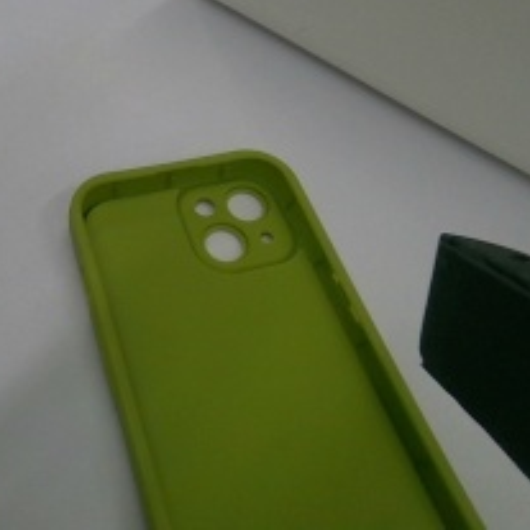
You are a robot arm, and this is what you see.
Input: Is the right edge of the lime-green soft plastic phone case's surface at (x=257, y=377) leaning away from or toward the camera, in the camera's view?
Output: Away.
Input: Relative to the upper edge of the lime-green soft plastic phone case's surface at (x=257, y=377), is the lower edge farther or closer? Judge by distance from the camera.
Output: Closer.
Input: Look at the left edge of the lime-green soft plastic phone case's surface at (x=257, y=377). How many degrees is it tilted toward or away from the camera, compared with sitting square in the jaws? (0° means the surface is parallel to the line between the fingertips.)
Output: 2 deg toward.
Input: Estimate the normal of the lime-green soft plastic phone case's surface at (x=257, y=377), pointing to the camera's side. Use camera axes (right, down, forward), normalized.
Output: x=0.28, y=-0.48, z=-0.83
